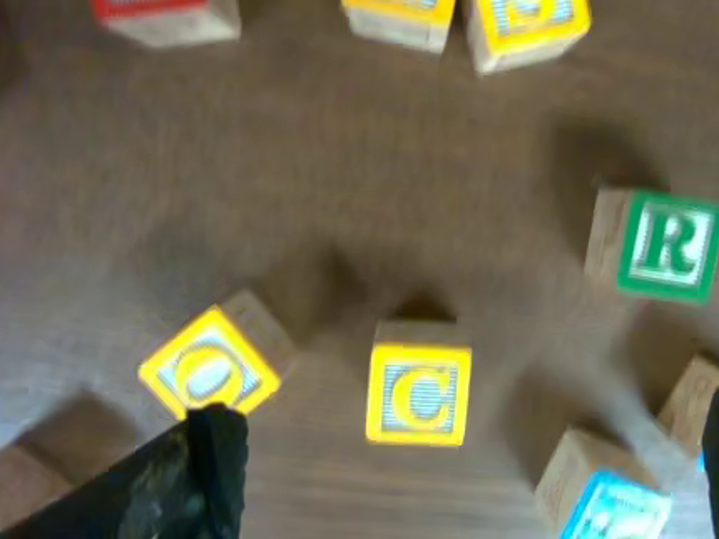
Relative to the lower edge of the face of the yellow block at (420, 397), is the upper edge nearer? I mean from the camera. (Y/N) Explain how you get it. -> Normal (right, down, forward): (-0.10, 0.17, -0.98)
Result: Y
